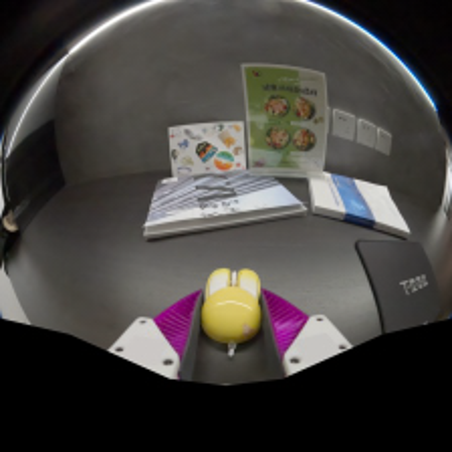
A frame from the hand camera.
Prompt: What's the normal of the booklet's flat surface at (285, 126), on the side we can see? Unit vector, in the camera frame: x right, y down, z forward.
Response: (-0.11, 0.62, -0.78)

